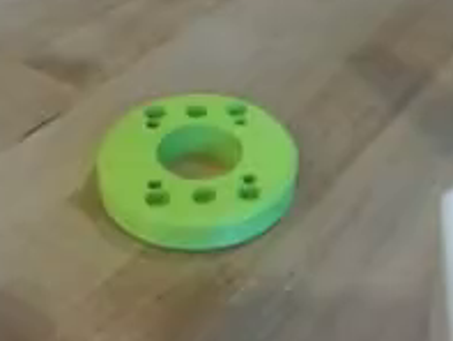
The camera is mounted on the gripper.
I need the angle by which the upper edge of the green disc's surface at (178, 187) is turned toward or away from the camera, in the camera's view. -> 45° away from the camera
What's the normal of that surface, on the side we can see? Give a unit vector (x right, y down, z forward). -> x=0.02, y=-0.72, z=-0.69
